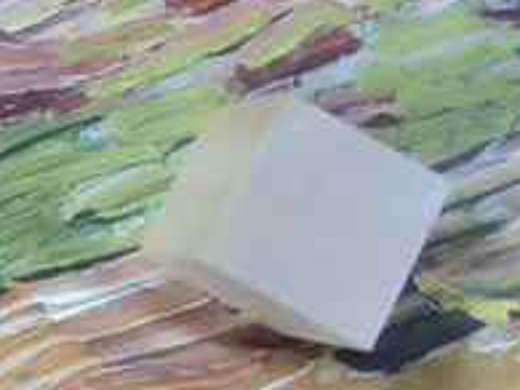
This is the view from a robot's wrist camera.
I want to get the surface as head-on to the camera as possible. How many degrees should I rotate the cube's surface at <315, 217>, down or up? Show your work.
Normal (right, down, forward): x=0.40, y=-0.02, z=-0.92
Result: 0°.

